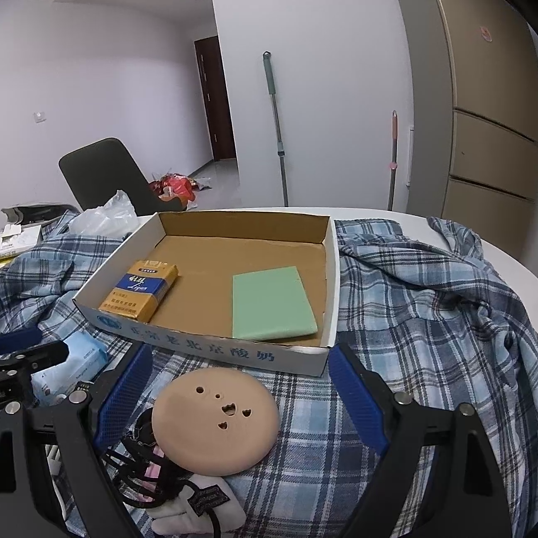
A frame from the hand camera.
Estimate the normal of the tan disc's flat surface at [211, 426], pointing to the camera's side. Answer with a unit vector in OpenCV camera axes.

x=0.05, y=-0.85, z=-0.53

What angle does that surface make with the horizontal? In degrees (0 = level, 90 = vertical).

8°.

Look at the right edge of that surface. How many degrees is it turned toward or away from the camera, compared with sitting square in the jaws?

Toward by 1°.

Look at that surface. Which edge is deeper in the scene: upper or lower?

Upper.

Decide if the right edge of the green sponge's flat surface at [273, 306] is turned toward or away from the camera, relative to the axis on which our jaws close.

Toward.

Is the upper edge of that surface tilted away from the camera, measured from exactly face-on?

Yes.

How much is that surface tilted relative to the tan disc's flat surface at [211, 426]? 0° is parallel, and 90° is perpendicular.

9°.

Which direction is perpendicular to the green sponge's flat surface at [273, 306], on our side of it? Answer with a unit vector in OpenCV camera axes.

x=-0.10, y=-0.83, z=-0.55

